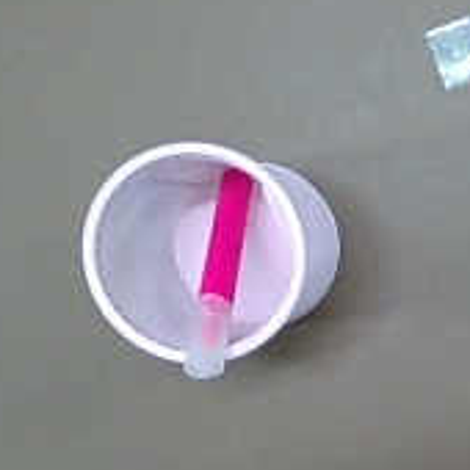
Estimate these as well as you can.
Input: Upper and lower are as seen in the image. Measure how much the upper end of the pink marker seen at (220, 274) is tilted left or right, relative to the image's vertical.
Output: Right by 10 degrees
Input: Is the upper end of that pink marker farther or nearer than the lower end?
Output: Farther
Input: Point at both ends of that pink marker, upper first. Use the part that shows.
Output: (238, 169) and (203, 379)
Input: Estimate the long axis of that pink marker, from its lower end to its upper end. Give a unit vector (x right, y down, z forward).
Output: x=0.15, y=-0.85, z=0.50
